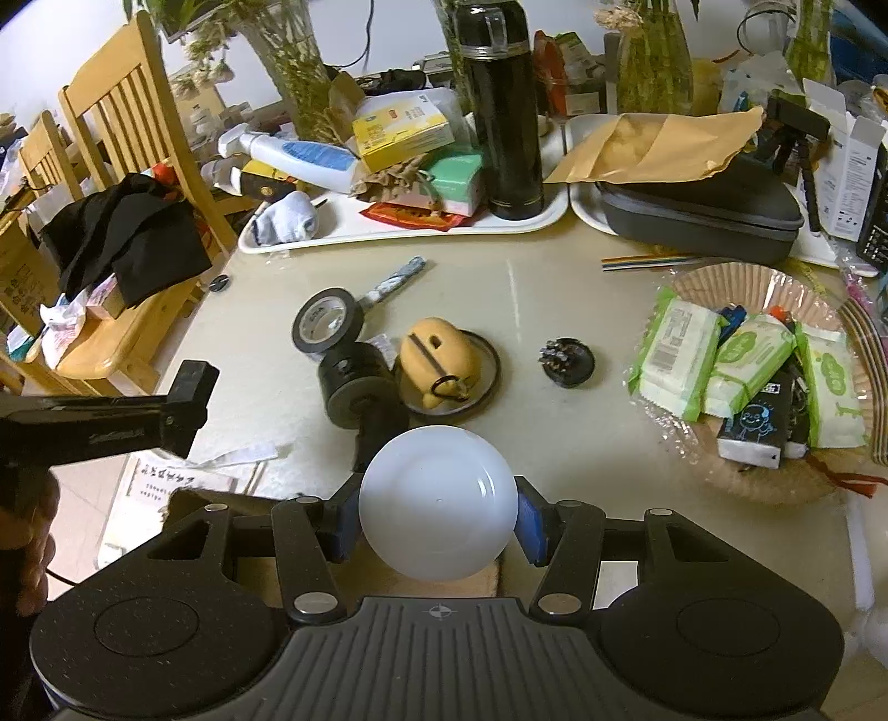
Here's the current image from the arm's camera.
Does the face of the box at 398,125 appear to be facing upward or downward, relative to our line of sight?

upward

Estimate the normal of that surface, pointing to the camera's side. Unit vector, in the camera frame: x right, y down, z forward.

x=-0.27, y=-0.48, z=-0.84

